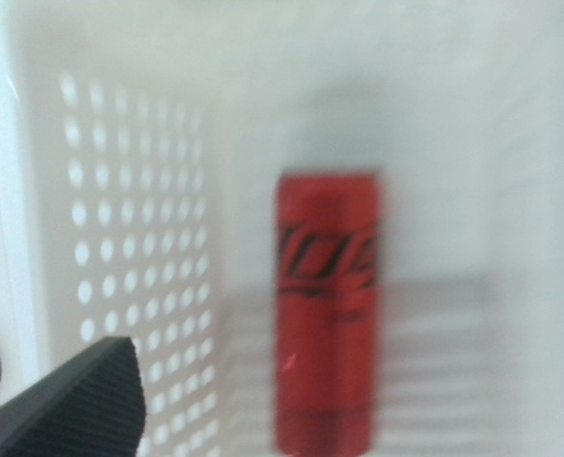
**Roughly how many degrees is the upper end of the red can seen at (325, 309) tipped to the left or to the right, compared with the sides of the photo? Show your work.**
Ends: upper (326, 172); lower (324, 456)
Result: right by 1°

